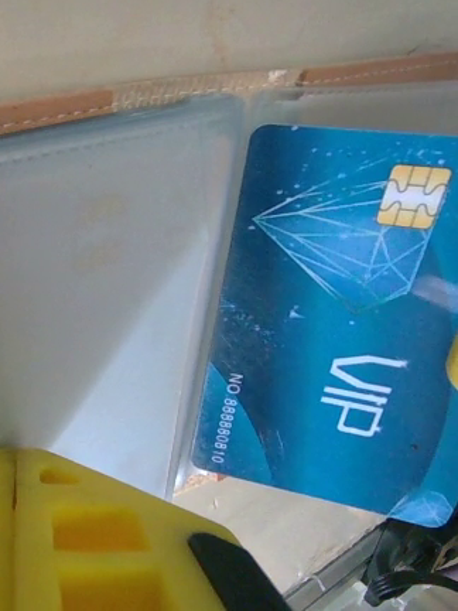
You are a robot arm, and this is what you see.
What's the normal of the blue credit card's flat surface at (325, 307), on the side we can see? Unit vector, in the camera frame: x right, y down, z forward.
[0.00, 0.41, -0.91]
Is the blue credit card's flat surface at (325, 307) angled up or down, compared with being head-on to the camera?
Down.
